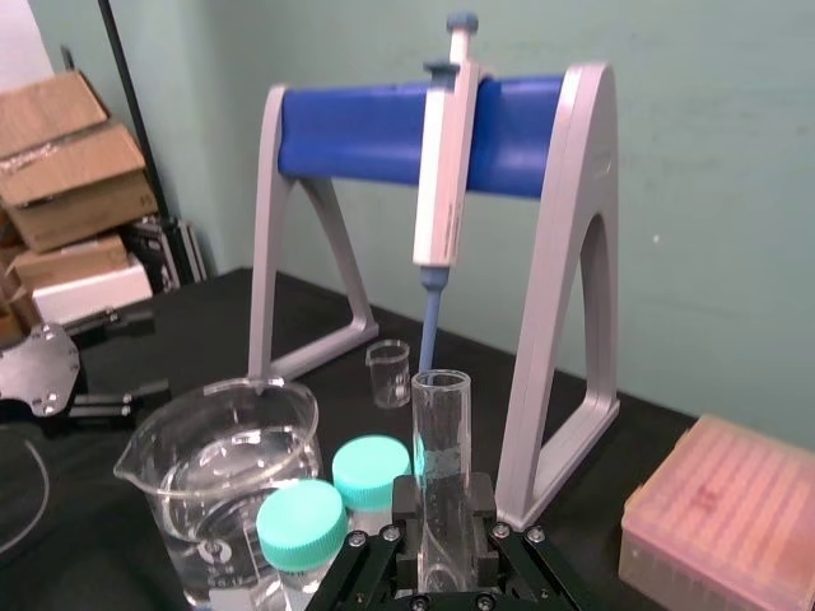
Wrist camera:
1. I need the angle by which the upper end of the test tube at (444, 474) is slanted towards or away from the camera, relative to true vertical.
Away by 20°
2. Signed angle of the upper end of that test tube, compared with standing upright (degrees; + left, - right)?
-3
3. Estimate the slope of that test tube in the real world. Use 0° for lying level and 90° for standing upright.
70°
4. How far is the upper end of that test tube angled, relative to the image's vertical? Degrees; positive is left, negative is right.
0
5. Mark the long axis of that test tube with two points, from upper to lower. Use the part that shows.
(443, 369) and (444, 591)
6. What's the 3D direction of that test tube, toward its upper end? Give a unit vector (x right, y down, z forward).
(-0.01, -1.00, -0.06)
